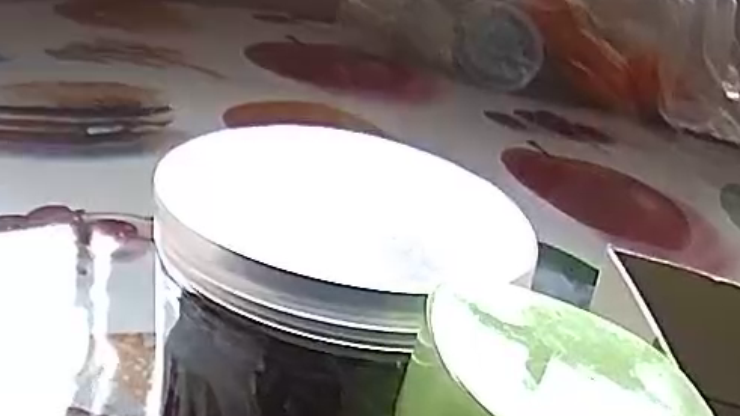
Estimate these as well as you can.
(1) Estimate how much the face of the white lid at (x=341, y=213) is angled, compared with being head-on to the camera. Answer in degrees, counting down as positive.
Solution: -64
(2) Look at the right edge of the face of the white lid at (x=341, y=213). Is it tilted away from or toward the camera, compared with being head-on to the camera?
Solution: away
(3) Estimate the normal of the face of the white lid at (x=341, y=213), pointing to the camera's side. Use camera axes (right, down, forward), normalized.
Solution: [0.13, -0.90, -0.42]
